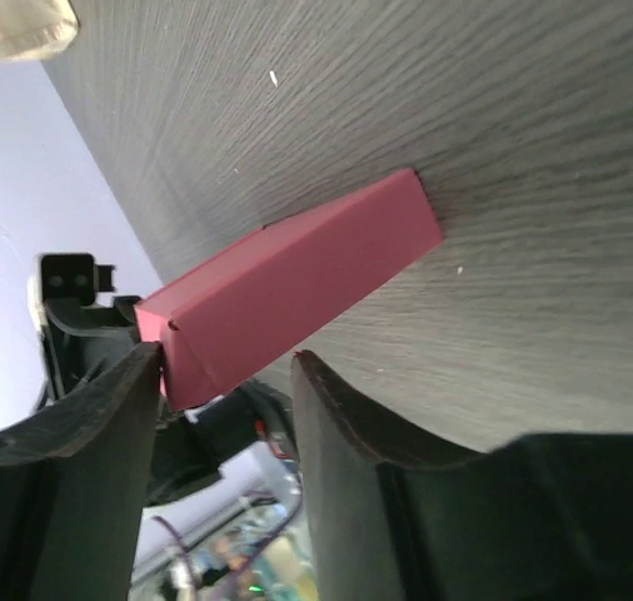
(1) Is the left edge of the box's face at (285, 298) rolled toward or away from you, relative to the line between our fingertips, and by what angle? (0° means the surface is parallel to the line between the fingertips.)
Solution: Toward by 12°.
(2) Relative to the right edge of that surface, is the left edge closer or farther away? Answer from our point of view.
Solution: Closer.
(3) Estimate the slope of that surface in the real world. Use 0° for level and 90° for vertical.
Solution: 85°.
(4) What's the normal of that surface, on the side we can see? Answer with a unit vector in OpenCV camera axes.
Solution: x=0.37, y=0.08, z=-0.93
